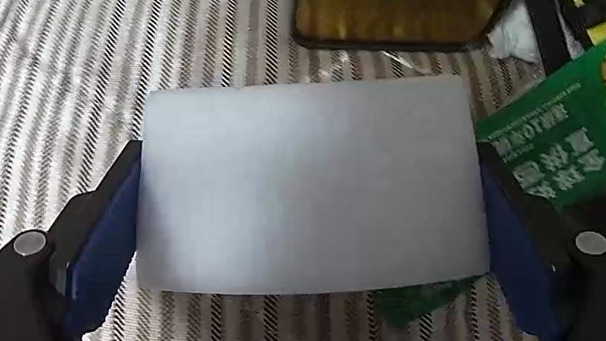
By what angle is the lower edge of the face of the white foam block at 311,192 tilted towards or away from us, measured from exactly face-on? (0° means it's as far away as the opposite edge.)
6° towards
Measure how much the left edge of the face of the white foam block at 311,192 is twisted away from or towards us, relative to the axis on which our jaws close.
0°
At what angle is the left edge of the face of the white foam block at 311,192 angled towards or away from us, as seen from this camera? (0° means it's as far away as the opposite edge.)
1° towards
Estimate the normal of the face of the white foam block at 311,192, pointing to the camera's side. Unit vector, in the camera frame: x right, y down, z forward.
(0.01, -0.15, -0.99)
